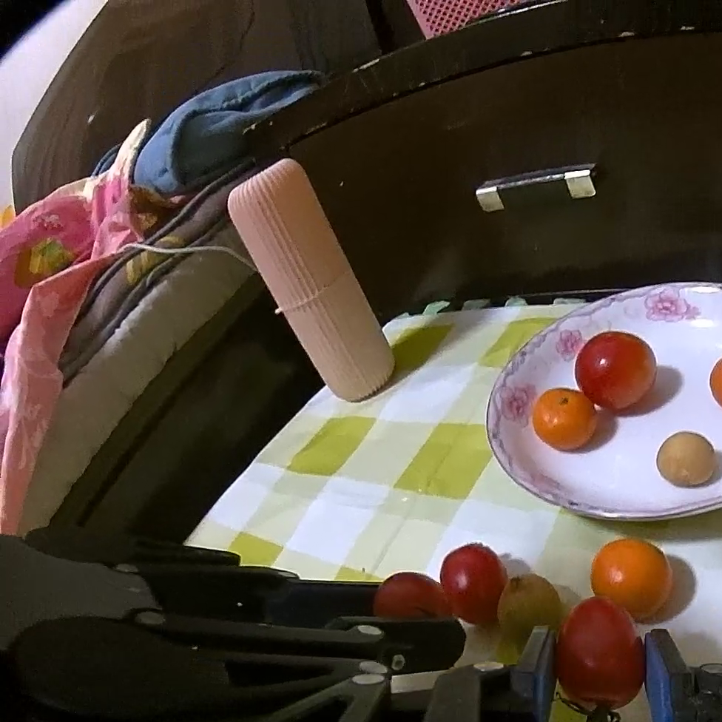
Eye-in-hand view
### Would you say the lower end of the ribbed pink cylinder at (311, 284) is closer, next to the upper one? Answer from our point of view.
no

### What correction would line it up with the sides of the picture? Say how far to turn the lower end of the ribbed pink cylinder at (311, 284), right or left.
turn it left by 27°

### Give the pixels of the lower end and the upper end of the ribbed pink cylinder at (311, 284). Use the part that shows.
(371, 394) and (257, 173)

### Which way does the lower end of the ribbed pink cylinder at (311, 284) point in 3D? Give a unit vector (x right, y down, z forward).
[0.46, 0.80, 0.39]

